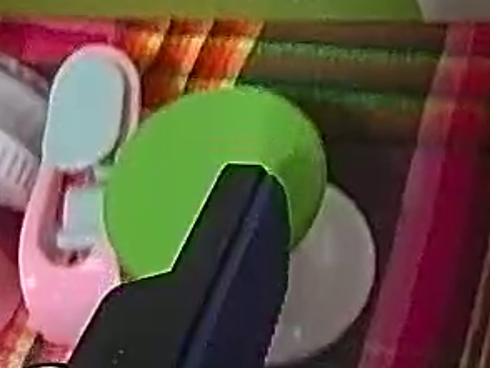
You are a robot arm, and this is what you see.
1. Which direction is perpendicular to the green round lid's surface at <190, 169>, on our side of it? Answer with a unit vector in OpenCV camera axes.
x=-0.35, y=-0.49, z=-0.80
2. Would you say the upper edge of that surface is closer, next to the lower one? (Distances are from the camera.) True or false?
False.
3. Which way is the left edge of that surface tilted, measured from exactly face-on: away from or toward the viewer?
Away.
